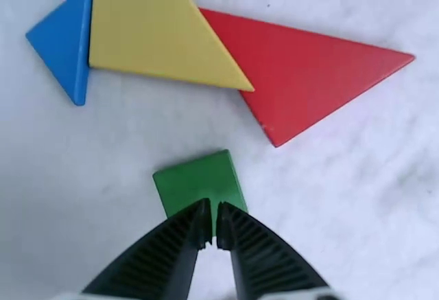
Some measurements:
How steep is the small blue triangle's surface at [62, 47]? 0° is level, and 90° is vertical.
5 deg
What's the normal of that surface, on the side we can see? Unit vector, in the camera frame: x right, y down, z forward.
[-0.07, 0.14, -0.99]
